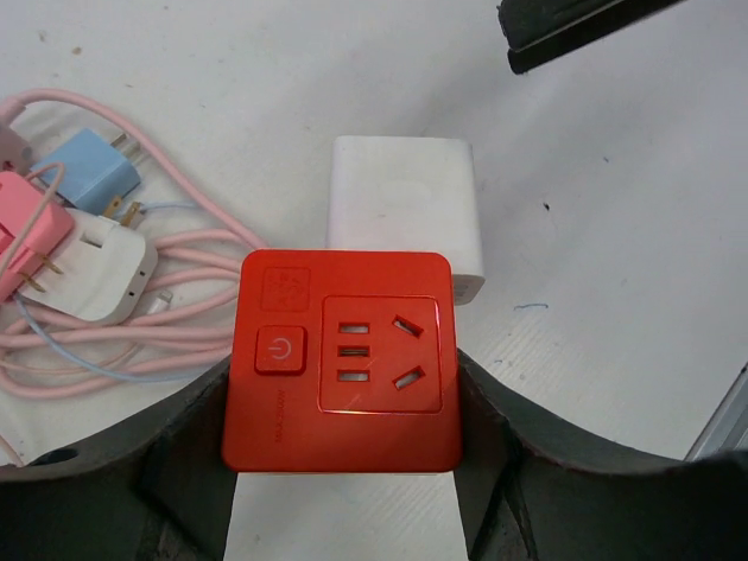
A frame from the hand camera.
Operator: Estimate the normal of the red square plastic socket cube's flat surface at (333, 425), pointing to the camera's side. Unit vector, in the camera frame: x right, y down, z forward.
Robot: [0.04, -0.39, -0.92]
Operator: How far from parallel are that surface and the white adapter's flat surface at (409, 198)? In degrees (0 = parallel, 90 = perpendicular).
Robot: 2°.
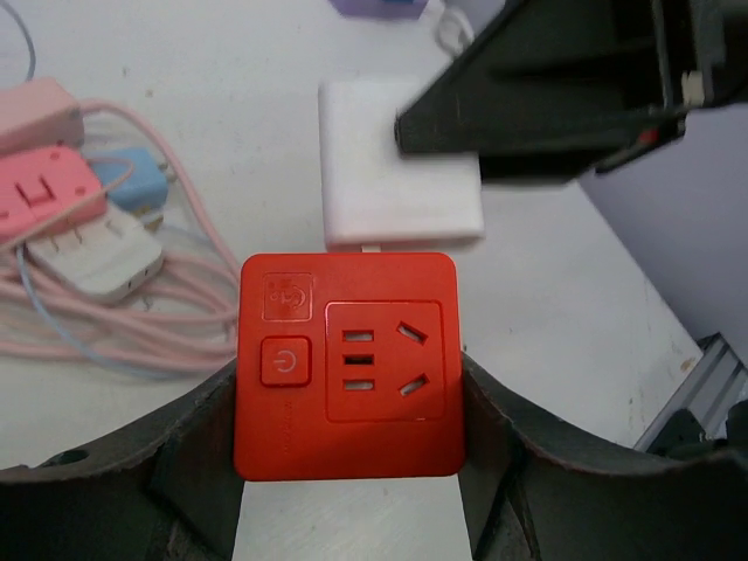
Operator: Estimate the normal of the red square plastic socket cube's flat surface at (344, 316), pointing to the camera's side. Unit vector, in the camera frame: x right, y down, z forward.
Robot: [0.07, -0.28, -0.96]
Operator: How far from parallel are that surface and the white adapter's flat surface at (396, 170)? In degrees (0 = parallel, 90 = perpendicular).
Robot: 8°.
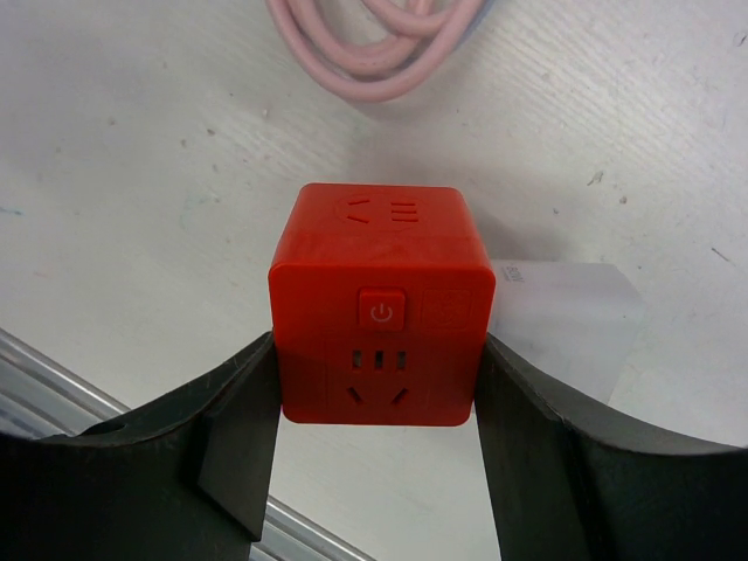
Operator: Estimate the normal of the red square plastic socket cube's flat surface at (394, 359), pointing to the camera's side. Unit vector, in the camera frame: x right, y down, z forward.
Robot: [0.00, 0.52, -0.85]
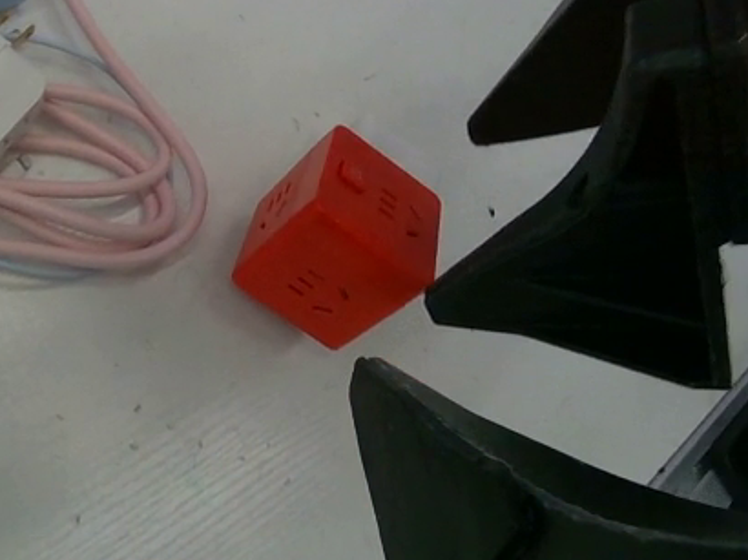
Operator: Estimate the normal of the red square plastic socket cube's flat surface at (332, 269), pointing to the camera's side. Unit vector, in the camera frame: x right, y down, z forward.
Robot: [-0.14, 0.67, -0.73]
